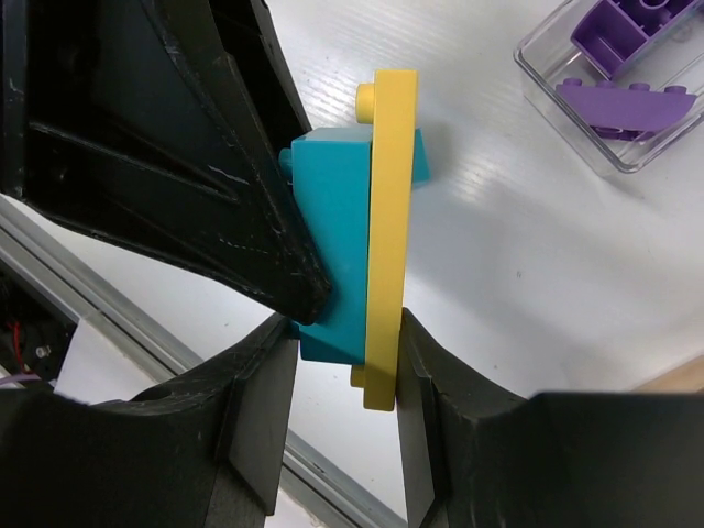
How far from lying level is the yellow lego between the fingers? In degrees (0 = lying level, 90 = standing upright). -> 9°
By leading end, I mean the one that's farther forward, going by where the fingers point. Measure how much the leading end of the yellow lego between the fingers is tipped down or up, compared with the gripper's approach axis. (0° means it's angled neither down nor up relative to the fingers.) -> 56° up
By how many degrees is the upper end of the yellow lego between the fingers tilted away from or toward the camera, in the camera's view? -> 15° toward the camera
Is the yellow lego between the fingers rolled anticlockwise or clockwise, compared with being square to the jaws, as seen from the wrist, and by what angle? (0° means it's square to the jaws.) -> 3° clockwise
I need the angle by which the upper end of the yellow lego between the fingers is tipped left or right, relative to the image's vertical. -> 4° right
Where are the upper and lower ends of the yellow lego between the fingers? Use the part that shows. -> 397,70 and 376,410
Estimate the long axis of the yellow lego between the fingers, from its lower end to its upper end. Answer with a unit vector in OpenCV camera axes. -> x=0.04, y=-0.96, z=-0.27
